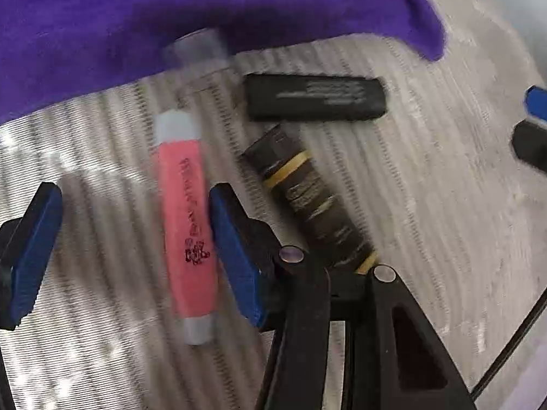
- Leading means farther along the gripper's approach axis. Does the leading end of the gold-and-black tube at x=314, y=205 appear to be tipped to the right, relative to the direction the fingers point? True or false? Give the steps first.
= Ends: upper x=258, y=137; lower x=365, y=275
Axis, lower to upper (right, down, forward): x=-0.63, y=-0.77, z=-0.11
Fingers: x=-0.38, y=-0.53, z=0.76
Result: False
